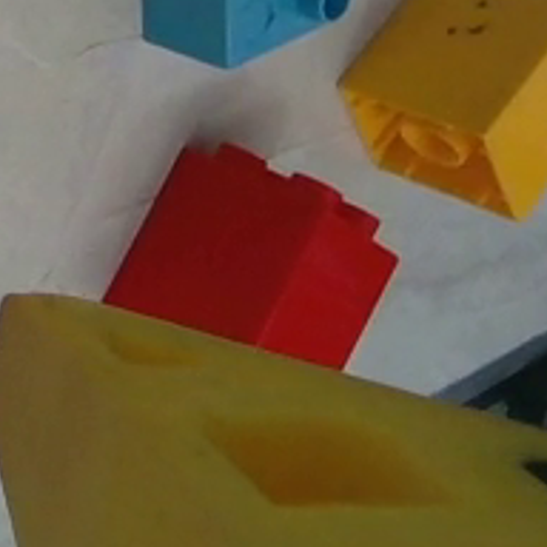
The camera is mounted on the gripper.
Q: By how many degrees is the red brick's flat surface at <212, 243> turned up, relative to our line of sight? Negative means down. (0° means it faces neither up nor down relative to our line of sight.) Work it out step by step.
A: Normal (right, down, forward): [-0.34, -0.26, -0.91]
Result: 17
